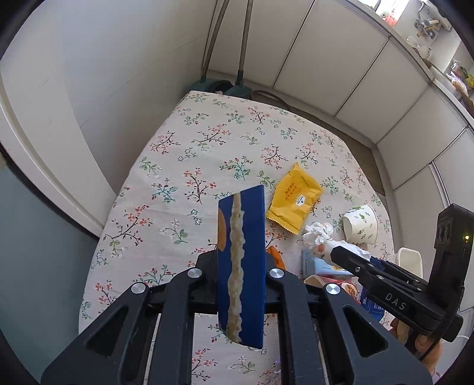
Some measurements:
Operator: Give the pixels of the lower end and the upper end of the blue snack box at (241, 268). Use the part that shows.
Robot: (241, 349) and (241, 185)
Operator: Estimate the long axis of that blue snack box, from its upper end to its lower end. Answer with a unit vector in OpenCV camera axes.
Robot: [0.00, 0.92, -0.38]
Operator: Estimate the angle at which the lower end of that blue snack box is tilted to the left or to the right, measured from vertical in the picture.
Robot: 0 deg
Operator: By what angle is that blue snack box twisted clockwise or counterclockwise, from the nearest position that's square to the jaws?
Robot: 0 deg
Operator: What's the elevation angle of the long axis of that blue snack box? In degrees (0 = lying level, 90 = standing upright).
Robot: 6 deg
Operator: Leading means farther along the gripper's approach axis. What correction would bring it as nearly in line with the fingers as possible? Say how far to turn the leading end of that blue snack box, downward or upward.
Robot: turn it downward by 53 deg
